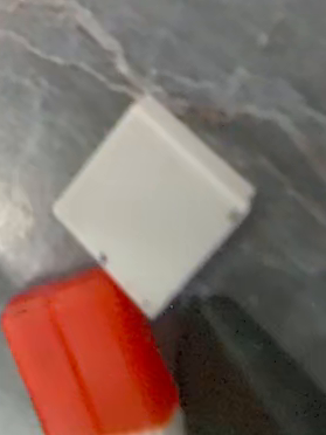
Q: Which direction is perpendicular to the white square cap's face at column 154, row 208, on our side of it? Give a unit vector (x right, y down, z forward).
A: [-0.23, 0.35, -0.91]
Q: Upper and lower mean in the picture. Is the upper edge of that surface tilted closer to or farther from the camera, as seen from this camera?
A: Closer to the camera
